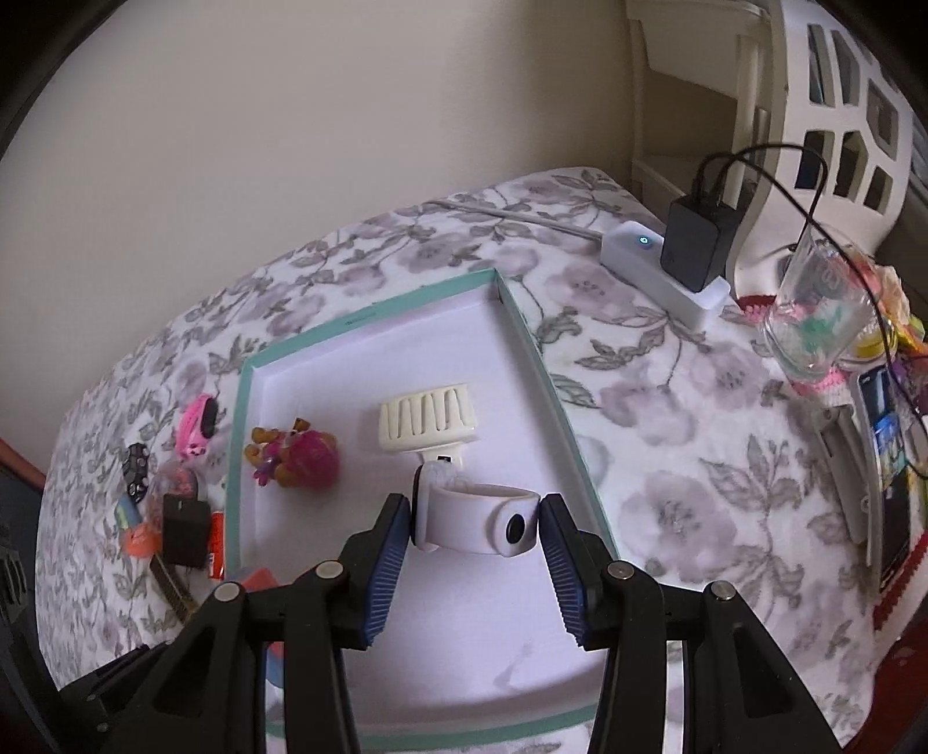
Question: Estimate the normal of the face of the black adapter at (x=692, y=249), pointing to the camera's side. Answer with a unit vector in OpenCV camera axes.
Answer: (-0.78, 0.61, -0.16)

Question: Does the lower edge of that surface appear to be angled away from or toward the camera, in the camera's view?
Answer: Away from the camera

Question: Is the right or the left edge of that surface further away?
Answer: The left edge

